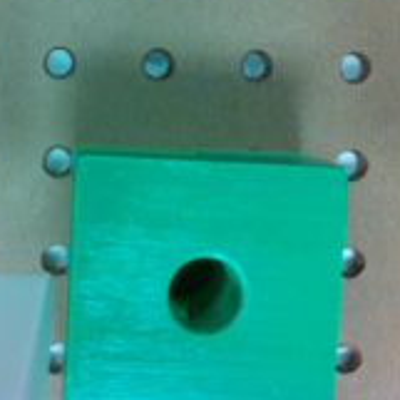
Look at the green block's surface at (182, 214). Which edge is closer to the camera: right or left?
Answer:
left
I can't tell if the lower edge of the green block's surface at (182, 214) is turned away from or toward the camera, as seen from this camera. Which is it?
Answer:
away
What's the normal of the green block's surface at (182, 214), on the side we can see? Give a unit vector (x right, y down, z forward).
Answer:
[0.19, 0.18, -0.97]
